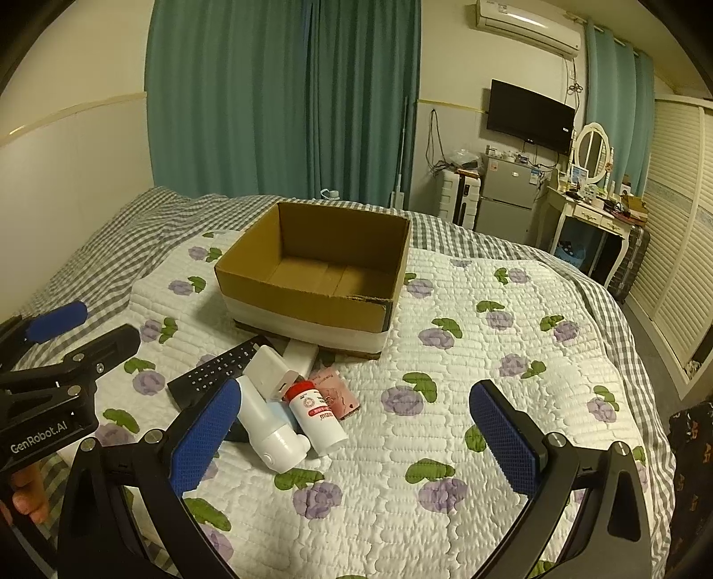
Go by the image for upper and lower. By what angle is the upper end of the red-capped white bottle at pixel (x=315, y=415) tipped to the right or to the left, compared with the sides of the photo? 31 degrees to the left
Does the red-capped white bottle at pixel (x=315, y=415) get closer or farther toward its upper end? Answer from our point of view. farther
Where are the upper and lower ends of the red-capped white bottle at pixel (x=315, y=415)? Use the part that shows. (x=295, y=381) and (x=336, y=448)
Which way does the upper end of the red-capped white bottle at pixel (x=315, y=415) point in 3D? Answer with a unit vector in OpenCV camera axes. x=-0.54, y=-0.62, z=0.57
